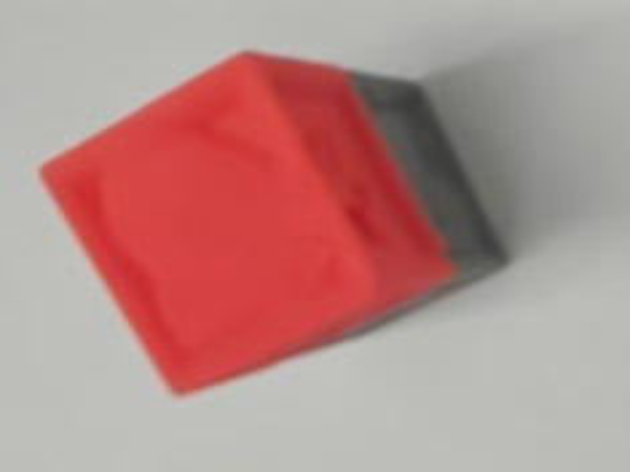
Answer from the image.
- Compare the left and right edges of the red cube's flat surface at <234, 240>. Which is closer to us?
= The right edge
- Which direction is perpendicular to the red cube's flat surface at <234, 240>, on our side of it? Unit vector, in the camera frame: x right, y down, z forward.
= (-0.38, 0.05, -0.92)
